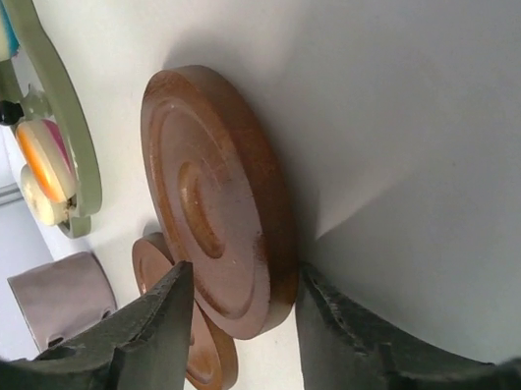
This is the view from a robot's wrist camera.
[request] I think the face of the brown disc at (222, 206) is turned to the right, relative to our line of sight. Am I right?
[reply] no
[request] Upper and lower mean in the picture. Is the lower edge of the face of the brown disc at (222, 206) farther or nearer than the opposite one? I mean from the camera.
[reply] farther
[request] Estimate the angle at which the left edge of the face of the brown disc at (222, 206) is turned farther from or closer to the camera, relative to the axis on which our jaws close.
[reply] farther from the camera by 55°
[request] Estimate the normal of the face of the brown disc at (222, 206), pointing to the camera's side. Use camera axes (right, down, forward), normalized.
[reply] [-0.81, 0.29, -0.52]
